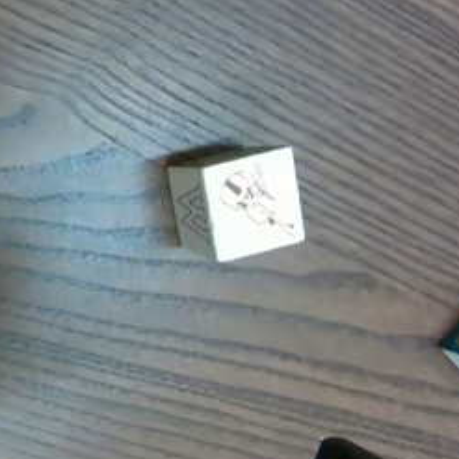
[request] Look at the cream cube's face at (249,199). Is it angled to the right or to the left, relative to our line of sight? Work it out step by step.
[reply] Normal (right, down, forward): (0.44, 0.10, -0.89)
Result: Right
